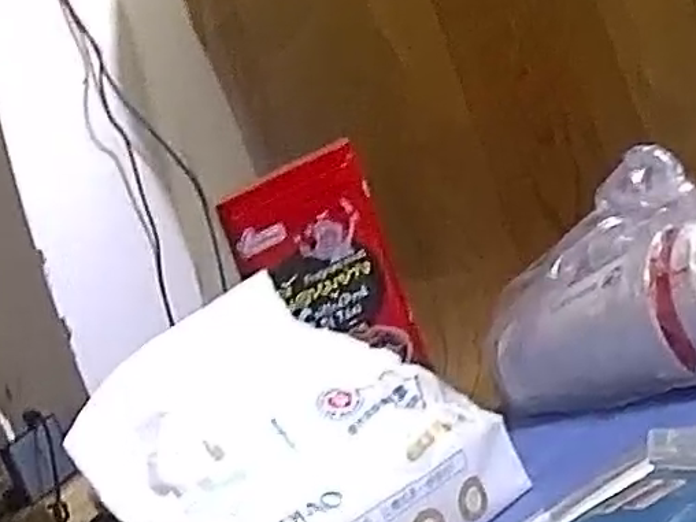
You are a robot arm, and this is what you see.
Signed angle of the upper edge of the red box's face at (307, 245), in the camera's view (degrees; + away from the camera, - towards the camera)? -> -1
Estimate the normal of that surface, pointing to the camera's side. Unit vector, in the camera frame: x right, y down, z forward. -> x=0.03, y=0.04, z=-1.00
